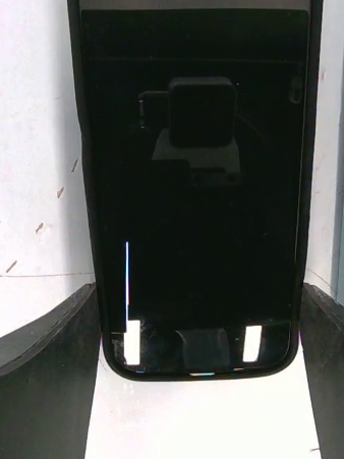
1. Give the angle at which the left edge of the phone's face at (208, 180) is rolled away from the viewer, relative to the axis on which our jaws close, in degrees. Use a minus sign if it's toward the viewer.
-3
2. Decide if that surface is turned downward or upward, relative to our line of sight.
Downward.
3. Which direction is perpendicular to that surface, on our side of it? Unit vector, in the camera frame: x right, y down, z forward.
[-0.03, 0.26, -0.96]
